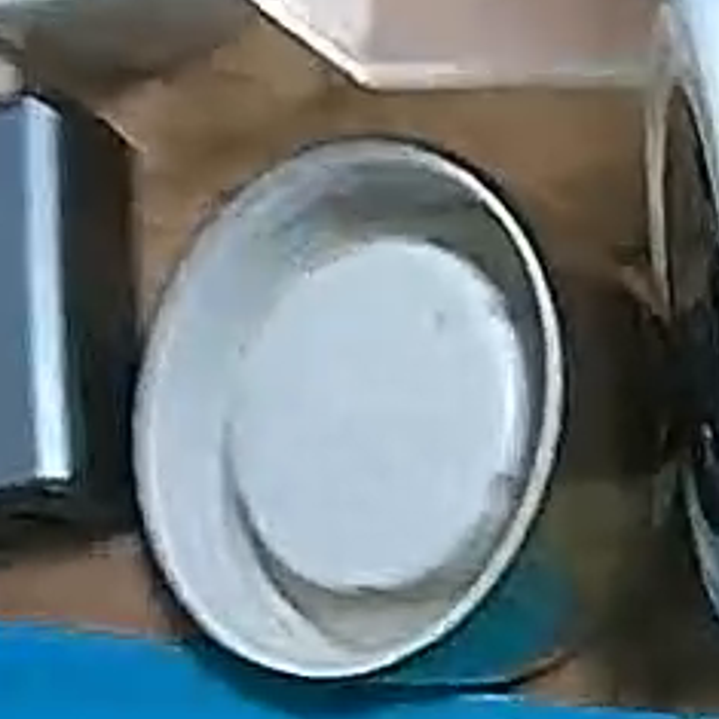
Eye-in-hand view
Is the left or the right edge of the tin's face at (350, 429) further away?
the left edge

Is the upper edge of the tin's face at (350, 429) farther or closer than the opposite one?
farther

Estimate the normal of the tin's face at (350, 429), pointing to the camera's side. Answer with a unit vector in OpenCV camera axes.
(-0.53, -0.16, -0.83)

